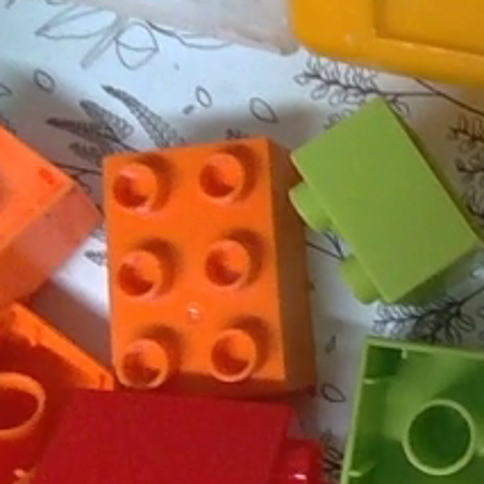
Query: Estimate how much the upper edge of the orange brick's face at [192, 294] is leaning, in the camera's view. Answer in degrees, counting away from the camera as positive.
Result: 3
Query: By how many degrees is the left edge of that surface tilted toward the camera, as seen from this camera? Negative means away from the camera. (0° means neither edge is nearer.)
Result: -24
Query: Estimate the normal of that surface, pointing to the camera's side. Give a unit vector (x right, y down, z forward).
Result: (-0.37, -0.11, -0.92)
